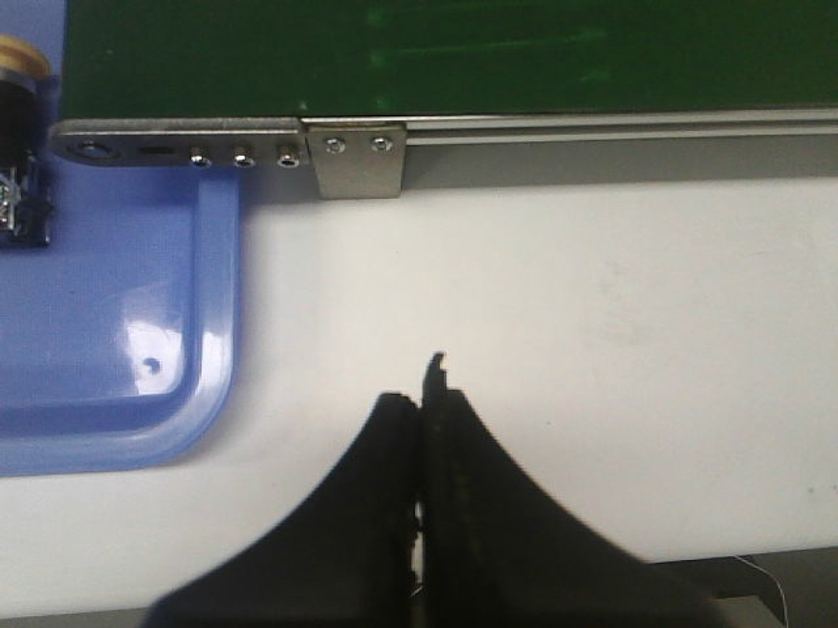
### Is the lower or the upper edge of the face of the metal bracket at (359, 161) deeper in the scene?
The lower edge.

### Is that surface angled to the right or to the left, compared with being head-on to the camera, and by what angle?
5° to the right.

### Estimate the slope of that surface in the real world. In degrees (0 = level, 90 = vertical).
89°.

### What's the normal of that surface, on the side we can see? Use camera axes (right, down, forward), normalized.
[0.06, 0.99, -0.16]

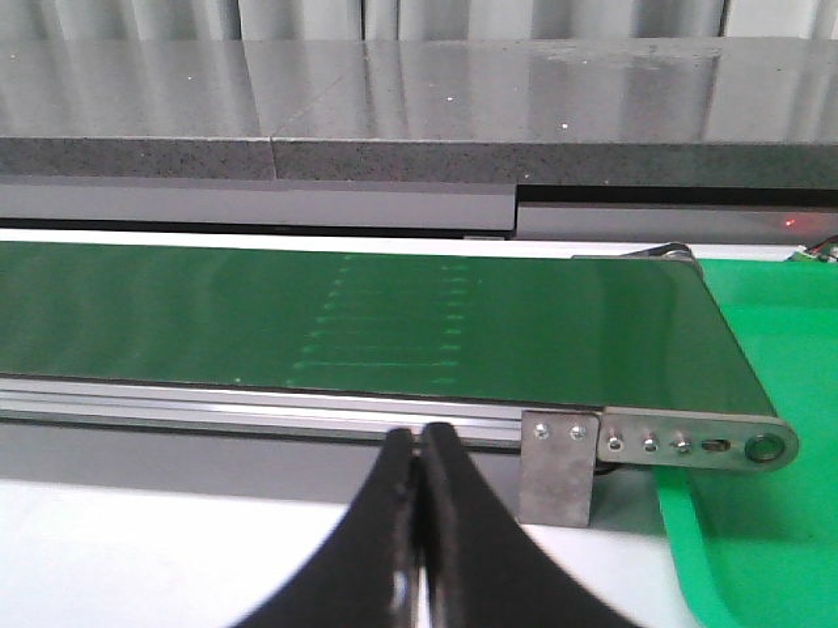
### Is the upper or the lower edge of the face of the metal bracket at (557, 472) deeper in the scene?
The lower edge.

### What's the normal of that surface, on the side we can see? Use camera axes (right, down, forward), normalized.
[-0.17, 0.50, -0.85]

